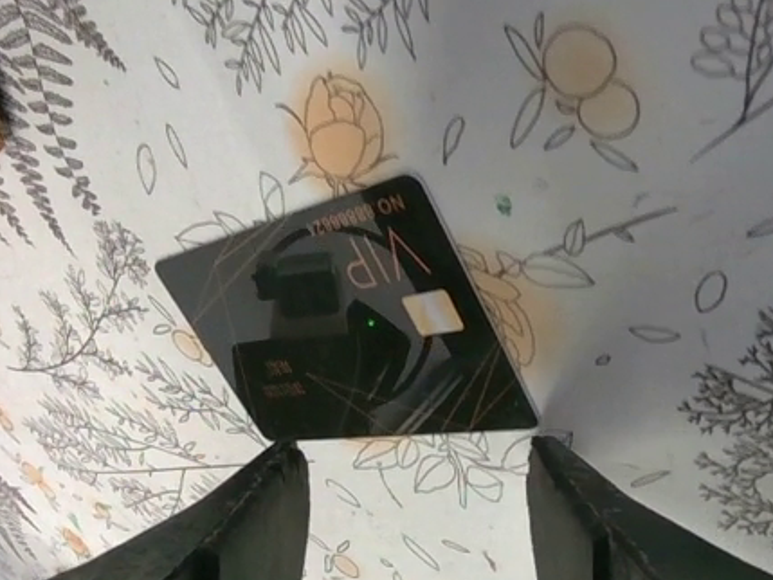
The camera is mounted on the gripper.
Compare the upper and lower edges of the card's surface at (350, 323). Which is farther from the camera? the lower edge
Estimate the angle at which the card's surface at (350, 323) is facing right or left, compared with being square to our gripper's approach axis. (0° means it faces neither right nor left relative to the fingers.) 31° left
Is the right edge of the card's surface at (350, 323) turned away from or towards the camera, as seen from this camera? towards the camera
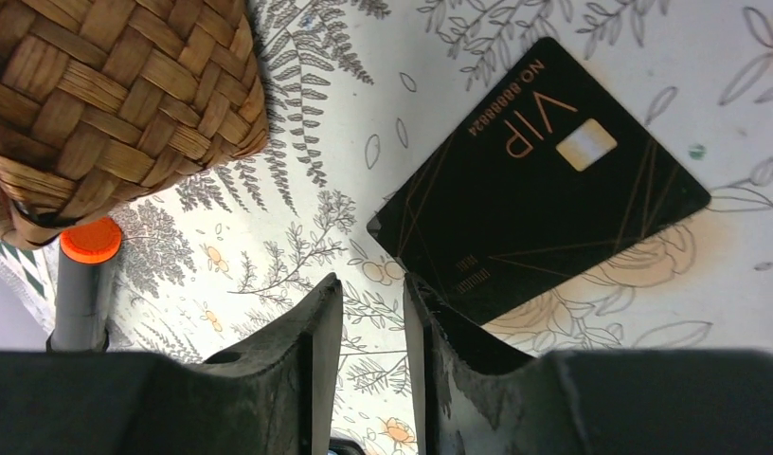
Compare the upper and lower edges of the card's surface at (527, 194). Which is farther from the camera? the lower edge
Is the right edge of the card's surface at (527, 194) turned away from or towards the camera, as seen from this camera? towards the camera
